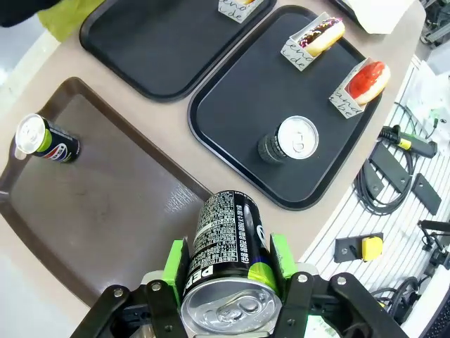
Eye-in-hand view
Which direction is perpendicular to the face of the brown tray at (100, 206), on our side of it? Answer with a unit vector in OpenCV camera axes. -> x=0.11, y=-0.04, z=-0.99
